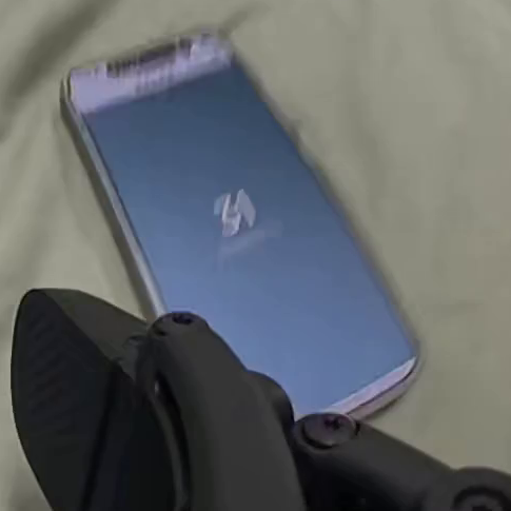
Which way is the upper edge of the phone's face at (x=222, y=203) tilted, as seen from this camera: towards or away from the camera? Away from the camera.
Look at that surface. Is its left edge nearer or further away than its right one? Nearer.
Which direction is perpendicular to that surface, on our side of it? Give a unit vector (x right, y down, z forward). [0.24, -0.47, -0.85]
